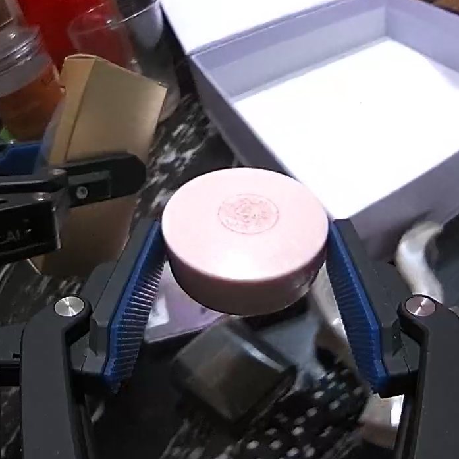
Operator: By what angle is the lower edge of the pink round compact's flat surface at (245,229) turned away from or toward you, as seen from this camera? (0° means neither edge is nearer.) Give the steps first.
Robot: Normal (right, down, forward): [-0.03, -0.63, -0.77]
Result: 39° toward
